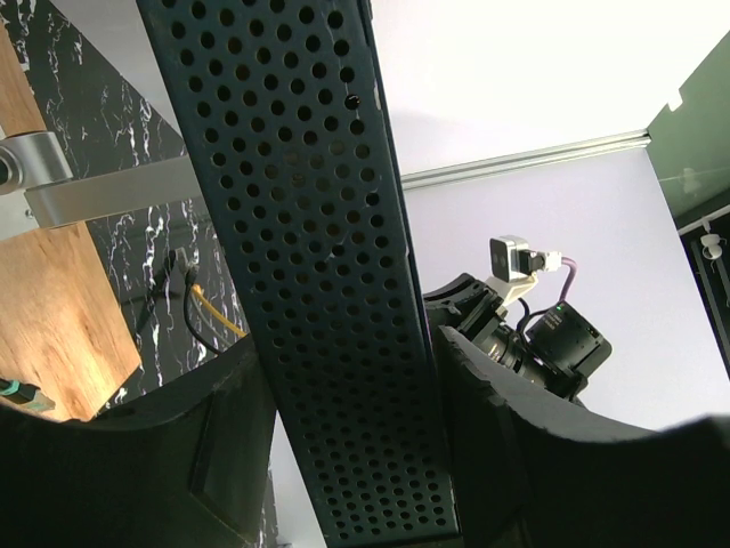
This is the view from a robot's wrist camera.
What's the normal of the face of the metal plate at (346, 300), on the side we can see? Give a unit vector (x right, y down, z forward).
[-0.03, 0.37, -0.93]
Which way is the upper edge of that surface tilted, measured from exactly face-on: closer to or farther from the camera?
Closer.
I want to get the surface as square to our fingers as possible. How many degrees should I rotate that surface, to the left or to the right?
Turn it right by 1°.
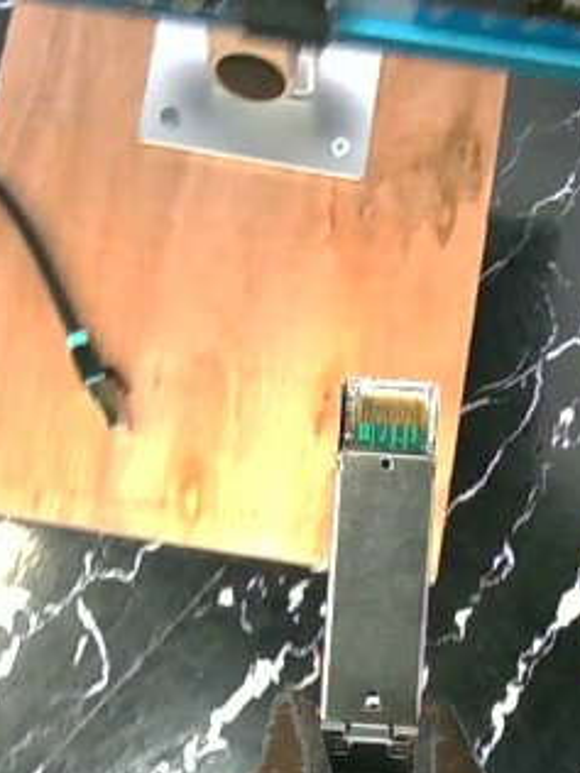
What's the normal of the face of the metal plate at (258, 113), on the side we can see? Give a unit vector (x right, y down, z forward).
[0.01, -0.31, -0.95]
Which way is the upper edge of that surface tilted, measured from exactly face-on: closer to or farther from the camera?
Farther.
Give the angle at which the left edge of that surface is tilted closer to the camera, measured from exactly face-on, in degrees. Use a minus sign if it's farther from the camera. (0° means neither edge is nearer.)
0
